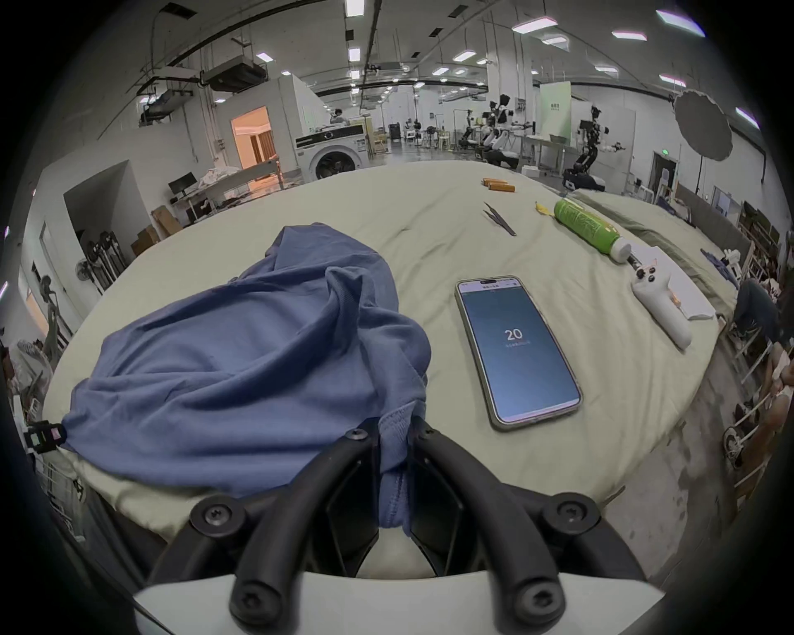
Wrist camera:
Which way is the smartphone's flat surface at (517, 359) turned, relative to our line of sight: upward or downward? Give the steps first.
Normal (right, down, forward): (-0.09, -0.69, -0.72)
Result: Upward

